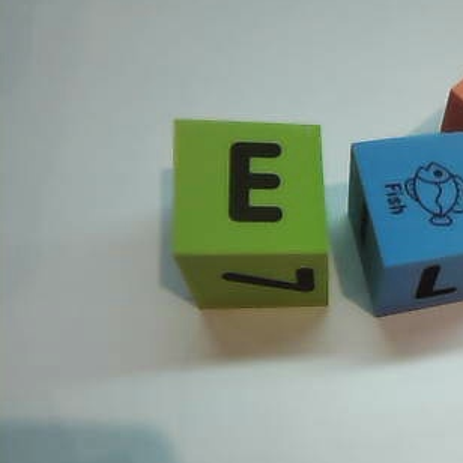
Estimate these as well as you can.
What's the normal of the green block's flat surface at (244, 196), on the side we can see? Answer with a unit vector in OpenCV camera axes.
[-0.11, -0.45, -0.88]
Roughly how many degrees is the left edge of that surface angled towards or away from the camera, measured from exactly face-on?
6° away from the camera
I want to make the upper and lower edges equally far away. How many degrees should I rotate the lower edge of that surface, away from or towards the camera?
turn it 30° away from the camera
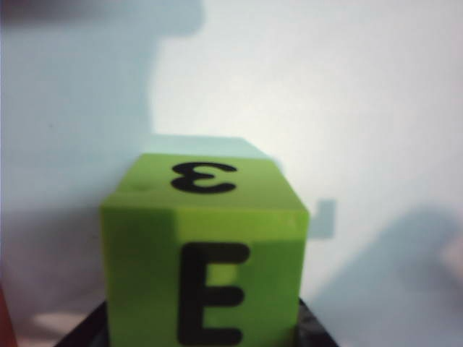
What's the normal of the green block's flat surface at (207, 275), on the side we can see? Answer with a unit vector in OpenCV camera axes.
[0.09, 0.26, -0.96]
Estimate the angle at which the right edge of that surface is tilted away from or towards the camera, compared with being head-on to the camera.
2° away from the camera
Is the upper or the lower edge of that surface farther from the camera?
the lower edge
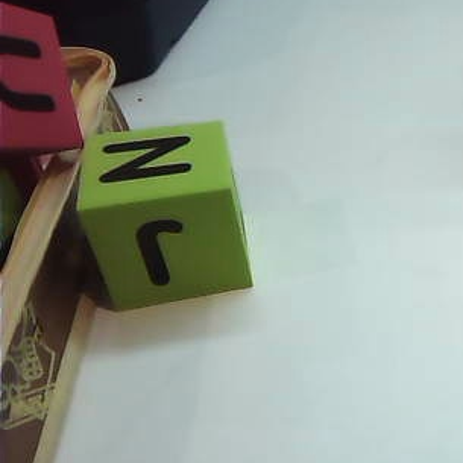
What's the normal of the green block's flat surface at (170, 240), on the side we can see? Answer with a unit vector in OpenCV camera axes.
[0.08, 0.62, -0.78]
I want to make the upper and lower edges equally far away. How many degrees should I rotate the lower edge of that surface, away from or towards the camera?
turn it 39° towards the camera
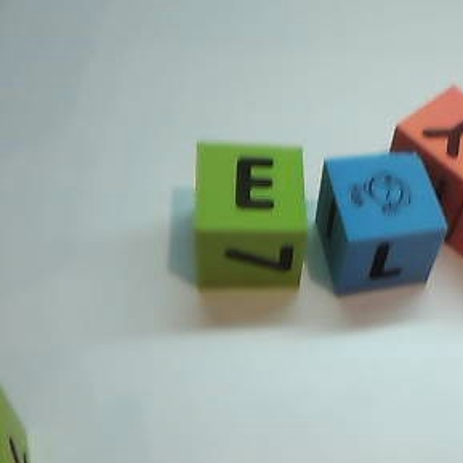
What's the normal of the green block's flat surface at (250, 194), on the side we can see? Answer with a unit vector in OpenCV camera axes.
[0.00, -0.56, -0.83]
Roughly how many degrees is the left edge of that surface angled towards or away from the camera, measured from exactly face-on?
2° towards the camera
